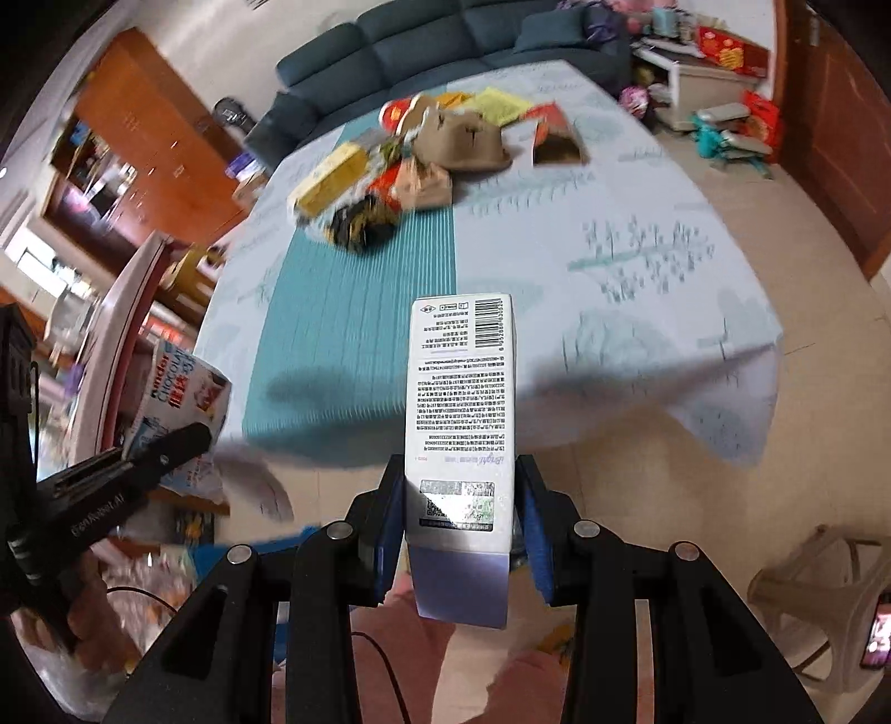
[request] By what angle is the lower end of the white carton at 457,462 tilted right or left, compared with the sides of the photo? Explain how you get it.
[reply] Ends: lower 460,628; upper 455,294
Result: 1 degree right
